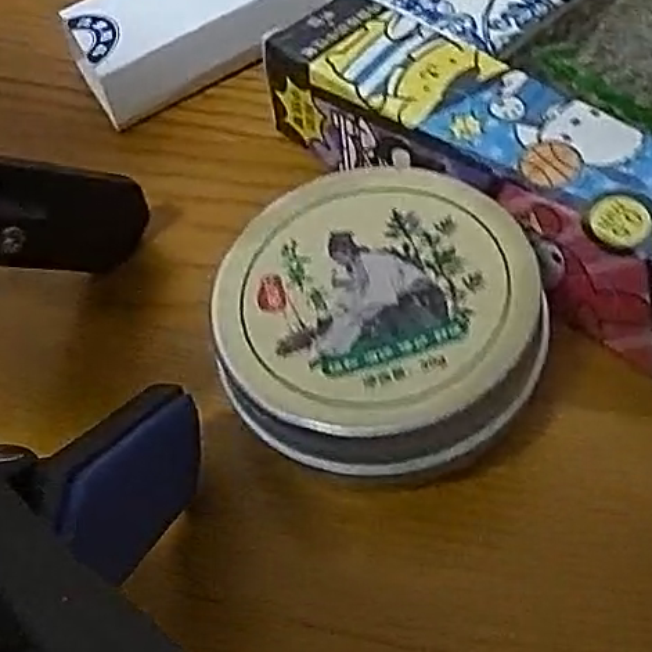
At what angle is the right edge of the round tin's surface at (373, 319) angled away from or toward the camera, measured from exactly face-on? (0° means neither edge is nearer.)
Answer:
9° toward the camera.
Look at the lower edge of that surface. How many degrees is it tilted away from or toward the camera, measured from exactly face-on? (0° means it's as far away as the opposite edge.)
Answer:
34° toward the camera.
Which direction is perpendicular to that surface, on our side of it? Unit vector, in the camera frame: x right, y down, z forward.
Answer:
(-0.17, -0.55, -0.82)
